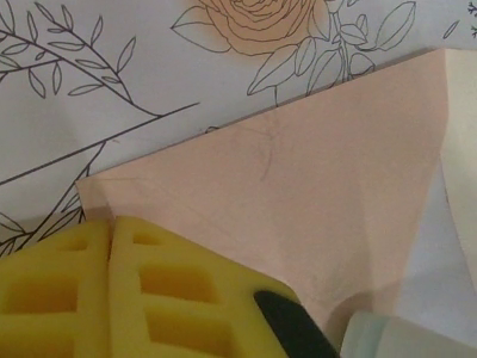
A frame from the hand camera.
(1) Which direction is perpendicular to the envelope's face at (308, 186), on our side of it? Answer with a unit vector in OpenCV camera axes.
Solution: [0.56, 0.04, -0.83]
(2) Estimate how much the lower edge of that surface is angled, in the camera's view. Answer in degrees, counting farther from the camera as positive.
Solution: 3
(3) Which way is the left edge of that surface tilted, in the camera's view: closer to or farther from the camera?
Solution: closer to the camera
